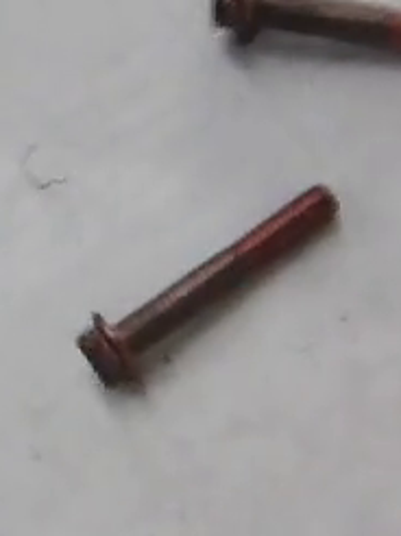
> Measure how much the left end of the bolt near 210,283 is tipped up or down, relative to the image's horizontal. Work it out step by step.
Ends: left 91,365; right 335,196
Result: down by 35°
